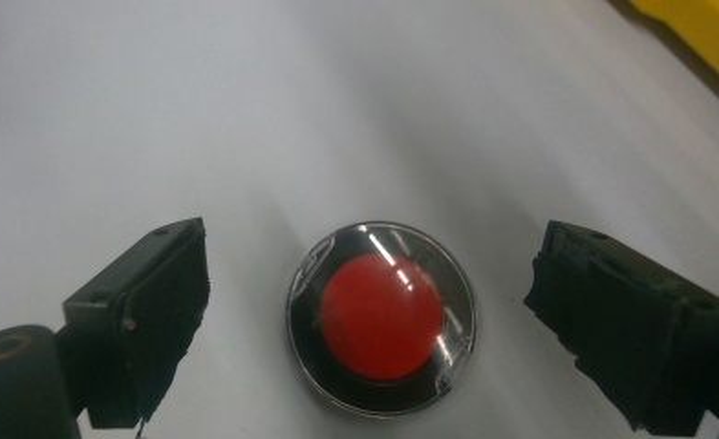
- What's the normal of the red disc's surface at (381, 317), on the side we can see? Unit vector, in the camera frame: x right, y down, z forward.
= [0.06, -0.26, -0.96]
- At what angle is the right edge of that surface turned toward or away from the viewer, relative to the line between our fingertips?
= toward the viewer by 1°
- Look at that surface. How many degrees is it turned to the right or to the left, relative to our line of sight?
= to the right by 7°
